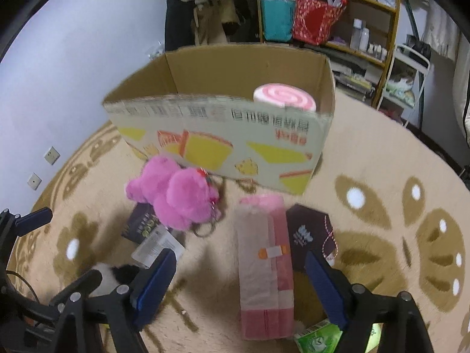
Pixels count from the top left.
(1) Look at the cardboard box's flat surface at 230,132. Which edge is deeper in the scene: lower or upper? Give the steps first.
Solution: Normal (right, down, forward): x=-0.33, y=0.81, z=-0.48
Result: The lower edge
